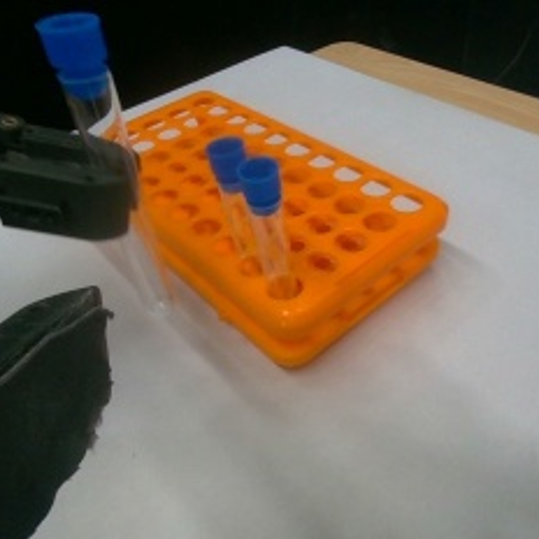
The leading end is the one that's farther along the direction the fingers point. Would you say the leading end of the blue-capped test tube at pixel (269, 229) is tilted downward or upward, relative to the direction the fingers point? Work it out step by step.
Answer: Ends: lower (283, 299); upper (254, 157)
Axis, upper to lower (right, down, forward): (0.14, 0.64, 0.75)
Fingers: (0.06, -0.29, 0.96)
Result: Downward
